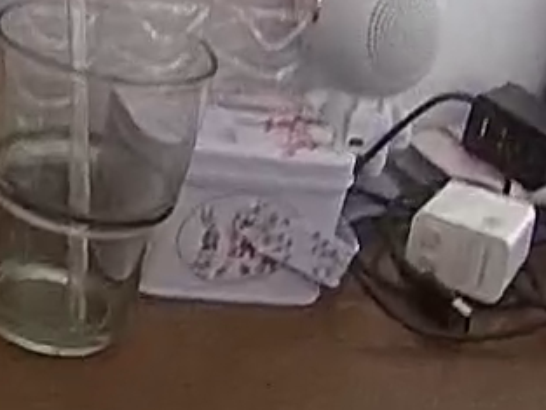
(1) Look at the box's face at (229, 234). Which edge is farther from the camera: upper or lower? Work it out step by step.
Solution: Normal (right, down, forward): (0.38, 0.38, -0.84)
Result: lower
